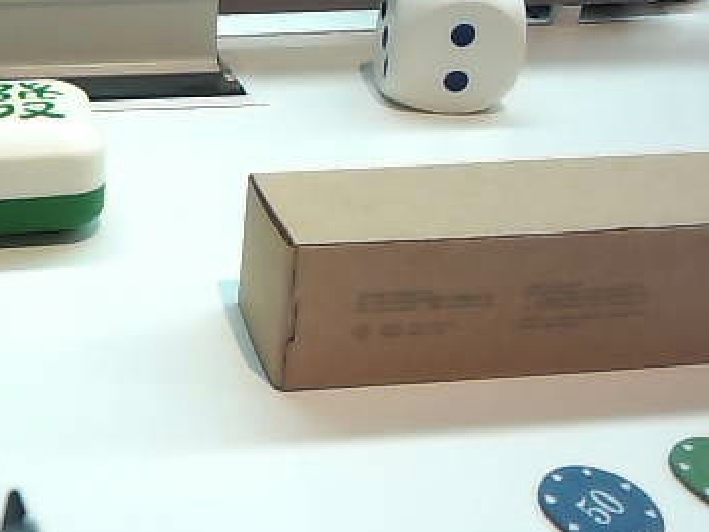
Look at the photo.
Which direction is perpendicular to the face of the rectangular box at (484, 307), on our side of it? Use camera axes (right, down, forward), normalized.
[0.37, 0.47, -0.80]

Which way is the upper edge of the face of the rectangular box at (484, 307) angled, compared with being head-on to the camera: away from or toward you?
toward

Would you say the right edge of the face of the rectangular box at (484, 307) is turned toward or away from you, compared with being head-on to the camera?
away

